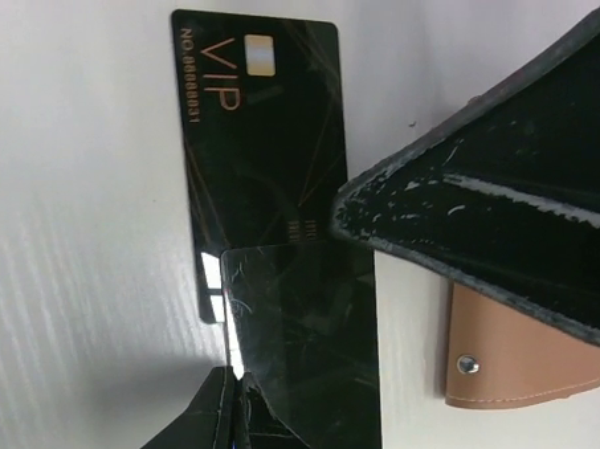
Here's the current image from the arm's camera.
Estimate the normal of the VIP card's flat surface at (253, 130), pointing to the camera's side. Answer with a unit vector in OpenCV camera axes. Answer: (0.52, -0.06, -0.85)
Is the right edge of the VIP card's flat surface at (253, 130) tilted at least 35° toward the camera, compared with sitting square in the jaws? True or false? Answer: False
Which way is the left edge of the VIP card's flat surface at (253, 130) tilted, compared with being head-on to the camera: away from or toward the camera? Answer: Toward the camera
